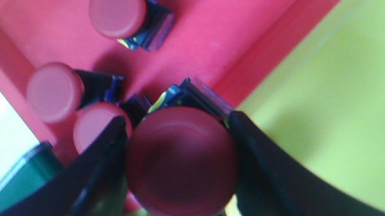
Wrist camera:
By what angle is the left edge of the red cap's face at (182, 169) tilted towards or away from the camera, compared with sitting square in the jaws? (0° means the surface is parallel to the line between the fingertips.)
away from the camera by 5°
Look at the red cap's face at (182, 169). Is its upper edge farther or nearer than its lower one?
nearer
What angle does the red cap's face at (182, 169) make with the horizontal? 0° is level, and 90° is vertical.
7°
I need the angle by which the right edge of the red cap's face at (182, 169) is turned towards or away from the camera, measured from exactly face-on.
towards the camera by 6°
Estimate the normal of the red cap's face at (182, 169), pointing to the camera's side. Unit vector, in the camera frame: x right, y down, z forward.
(-0.06, 0.10, -0.99)
